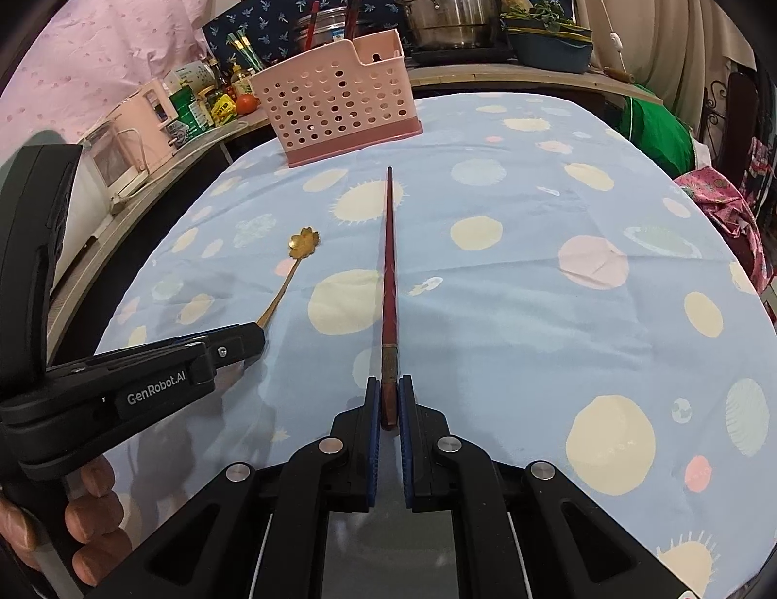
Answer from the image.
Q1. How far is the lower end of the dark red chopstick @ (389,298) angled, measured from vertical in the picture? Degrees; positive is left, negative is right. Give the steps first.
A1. Ends: lower (389,430); upper (389,166)
Result: 0

